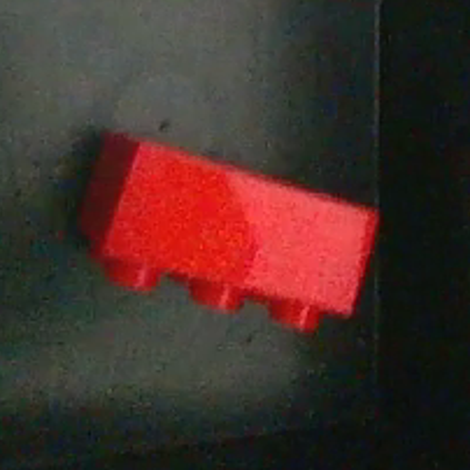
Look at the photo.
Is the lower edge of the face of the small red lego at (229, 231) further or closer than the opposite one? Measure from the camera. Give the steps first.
Normal (right, down, forward): [0.24, 0.18, -0.95]
Result: further
